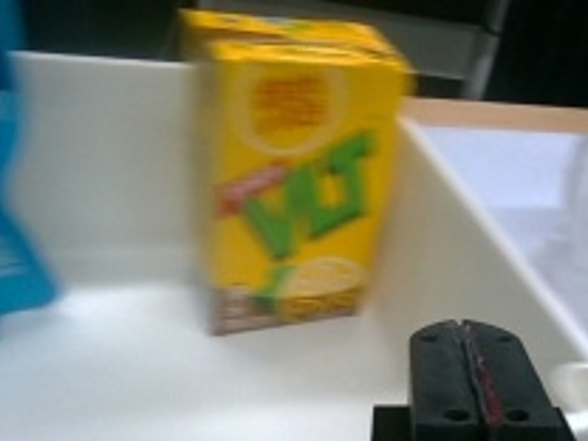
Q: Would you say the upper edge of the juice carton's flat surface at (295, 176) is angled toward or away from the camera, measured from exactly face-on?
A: Toward the camera.
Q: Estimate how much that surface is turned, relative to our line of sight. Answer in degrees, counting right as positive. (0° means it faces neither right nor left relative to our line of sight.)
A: 20
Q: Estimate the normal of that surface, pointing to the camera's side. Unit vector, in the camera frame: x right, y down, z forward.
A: [0.30, 0.51, -0.80]
